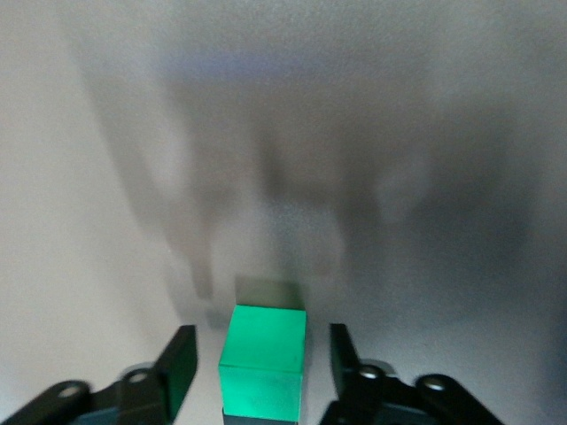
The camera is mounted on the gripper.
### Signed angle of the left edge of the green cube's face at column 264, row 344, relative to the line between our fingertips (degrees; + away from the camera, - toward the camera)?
-2

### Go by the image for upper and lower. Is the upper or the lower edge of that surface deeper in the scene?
Upper.

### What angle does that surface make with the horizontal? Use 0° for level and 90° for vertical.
89 degrees.

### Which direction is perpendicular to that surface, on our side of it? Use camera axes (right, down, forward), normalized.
x=0.02, y=-0.86, z=-0.51

